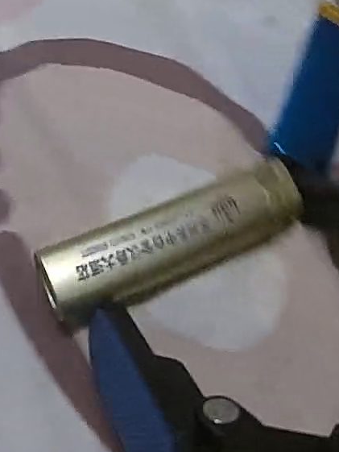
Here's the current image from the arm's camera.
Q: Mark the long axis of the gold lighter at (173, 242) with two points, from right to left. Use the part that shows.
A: (296, 187) and (45, 292)
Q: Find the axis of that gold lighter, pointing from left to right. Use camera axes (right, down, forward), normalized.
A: [0.86, -0.33, 0.39]
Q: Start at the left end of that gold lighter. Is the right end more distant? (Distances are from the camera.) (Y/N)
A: Y
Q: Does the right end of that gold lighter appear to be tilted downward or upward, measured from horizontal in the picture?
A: Up.
